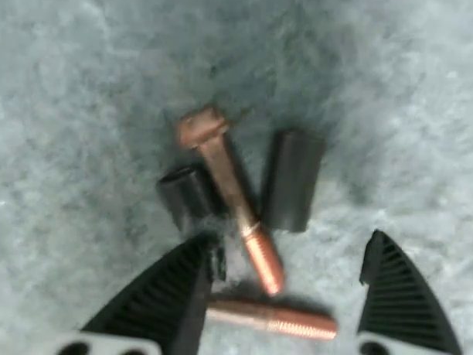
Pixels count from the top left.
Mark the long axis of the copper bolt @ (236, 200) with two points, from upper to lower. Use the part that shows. (194, 111) and (279, 292)
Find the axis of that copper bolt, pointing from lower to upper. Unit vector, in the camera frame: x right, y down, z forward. (-0.41, -0.89, -0.21)
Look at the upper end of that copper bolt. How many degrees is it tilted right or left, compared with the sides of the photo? Left by 25 degrees
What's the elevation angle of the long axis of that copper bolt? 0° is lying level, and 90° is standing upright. 1 degree
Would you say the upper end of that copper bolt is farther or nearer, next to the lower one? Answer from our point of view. Nearer
